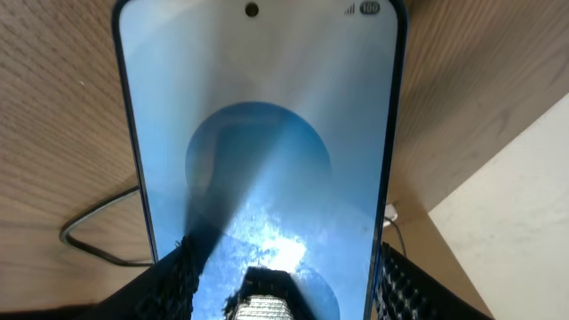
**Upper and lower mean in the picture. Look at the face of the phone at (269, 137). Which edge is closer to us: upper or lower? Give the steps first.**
Normal (right, down, forward): (-0.09, 0.34, -0.94)
Result: the upper edge

